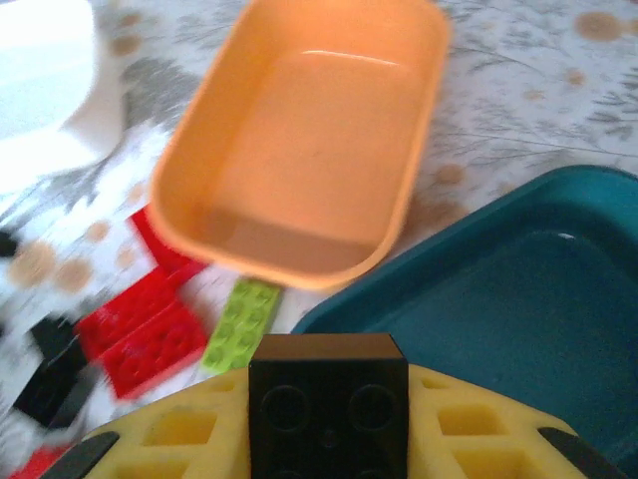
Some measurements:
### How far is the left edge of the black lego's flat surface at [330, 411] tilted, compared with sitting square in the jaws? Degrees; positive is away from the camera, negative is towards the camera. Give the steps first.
Normal (right, down, forward): (-0.01, -0.05, -1.00)
Line between the fingertips: (1.00, -0.02, -0.01)
Result: 0

